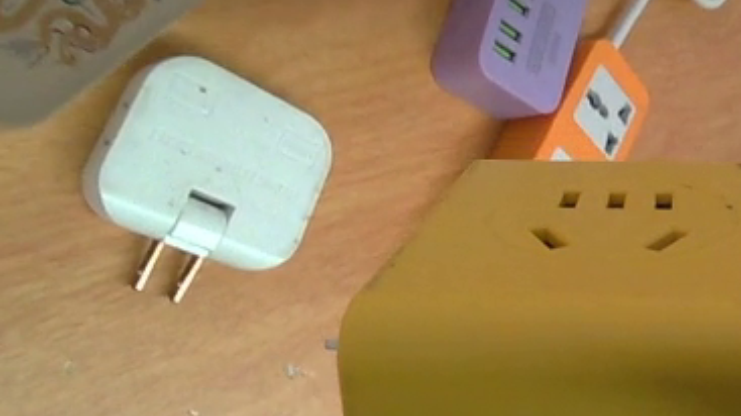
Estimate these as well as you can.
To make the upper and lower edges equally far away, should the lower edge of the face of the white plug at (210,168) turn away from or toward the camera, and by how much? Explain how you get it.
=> Normal (right, down, forward): (0.52, 0.00, -0.86)
Result: Turn it 3° away from the camera.
